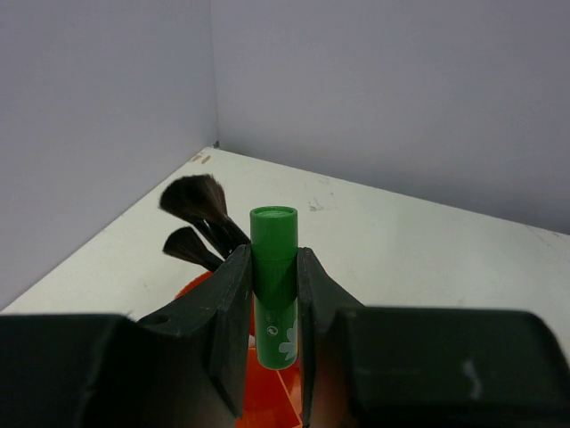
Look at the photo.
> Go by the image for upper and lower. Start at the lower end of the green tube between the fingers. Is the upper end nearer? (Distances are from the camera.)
yes
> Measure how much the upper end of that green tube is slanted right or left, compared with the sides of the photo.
2 degrees left
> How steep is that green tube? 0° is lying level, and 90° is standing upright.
65 degrees
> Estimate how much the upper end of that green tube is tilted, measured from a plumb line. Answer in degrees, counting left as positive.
6
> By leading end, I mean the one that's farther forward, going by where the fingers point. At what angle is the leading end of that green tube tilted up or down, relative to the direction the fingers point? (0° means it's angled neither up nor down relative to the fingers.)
53 degrees up
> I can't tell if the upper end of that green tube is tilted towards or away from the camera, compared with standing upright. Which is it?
away
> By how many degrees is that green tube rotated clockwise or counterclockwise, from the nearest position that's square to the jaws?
1 degree counterclockwise
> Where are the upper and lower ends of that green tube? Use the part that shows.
<272, 206> and <278, 369>
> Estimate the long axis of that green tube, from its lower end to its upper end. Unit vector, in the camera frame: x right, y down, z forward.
(-0.03, -0.97, -0.22)
